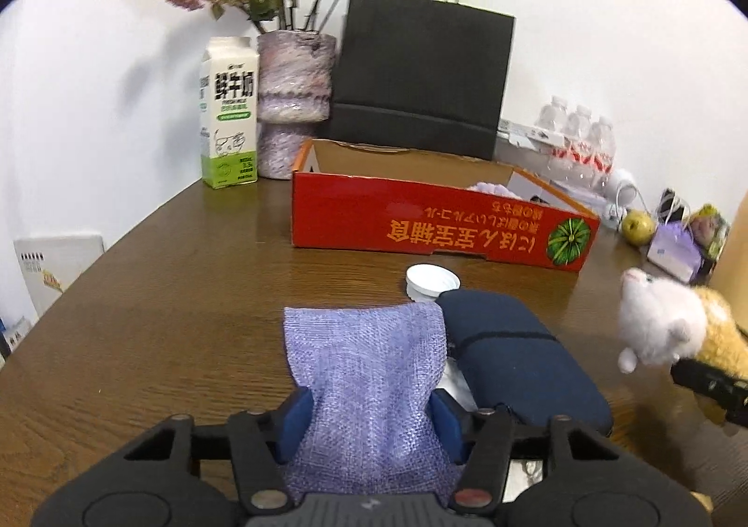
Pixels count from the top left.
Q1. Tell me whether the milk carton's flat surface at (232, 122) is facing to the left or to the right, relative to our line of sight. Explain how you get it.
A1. Normal (right, down, forward): x=0.63, y=0.41, z=-0.67
Result: Right

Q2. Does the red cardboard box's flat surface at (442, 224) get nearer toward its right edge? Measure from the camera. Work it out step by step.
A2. Normal (right, down, forward): x=0.10, y=0.51, z=-0.85
Result: No

